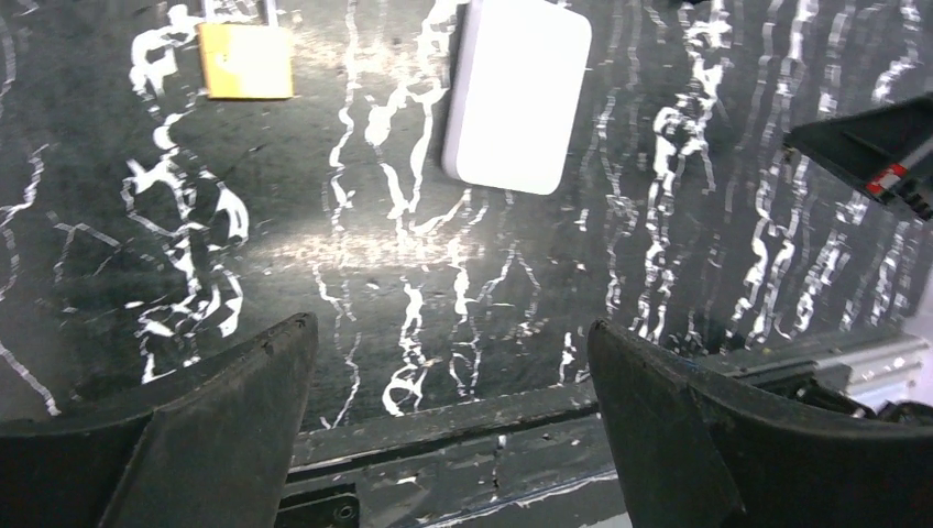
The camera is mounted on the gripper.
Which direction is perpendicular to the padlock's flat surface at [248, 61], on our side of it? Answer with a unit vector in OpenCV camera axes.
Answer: [0.44, 0.26, -0.86]
